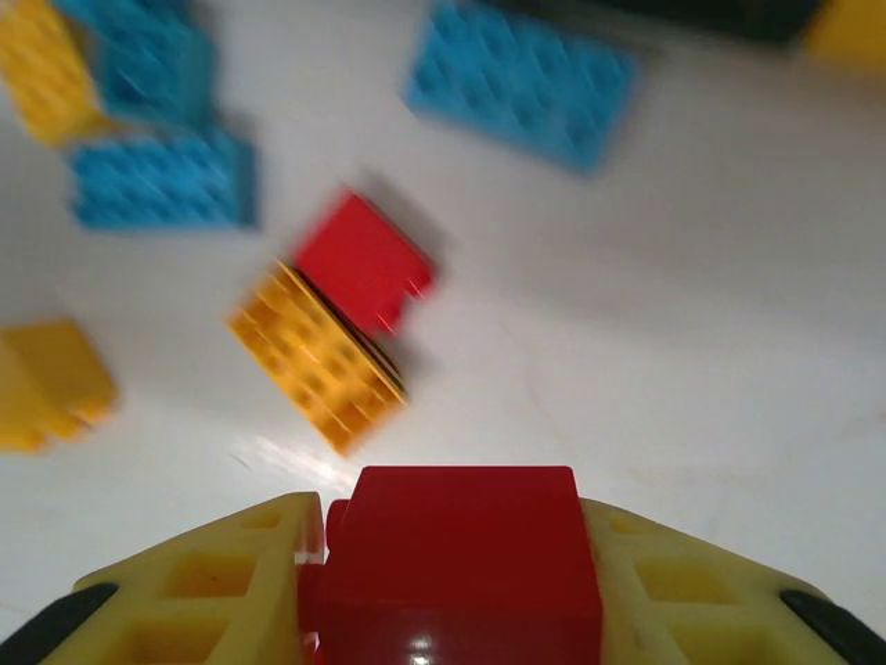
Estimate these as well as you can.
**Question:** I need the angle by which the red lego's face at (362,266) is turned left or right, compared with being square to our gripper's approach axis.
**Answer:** 11 degrees left

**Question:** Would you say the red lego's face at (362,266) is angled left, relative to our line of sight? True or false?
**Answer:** True

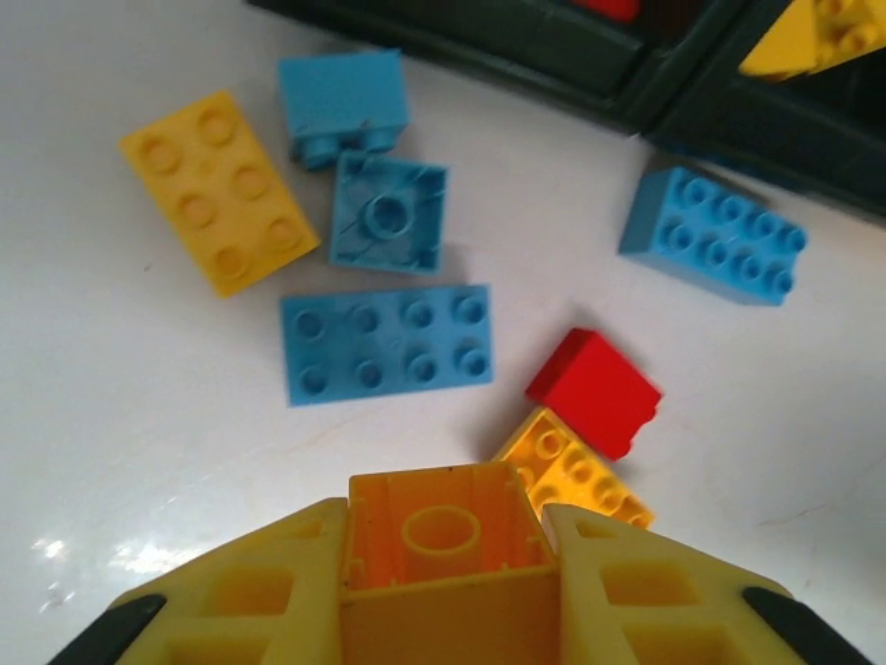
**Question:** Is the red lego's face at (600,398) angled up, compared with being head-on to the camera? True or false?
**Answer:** False

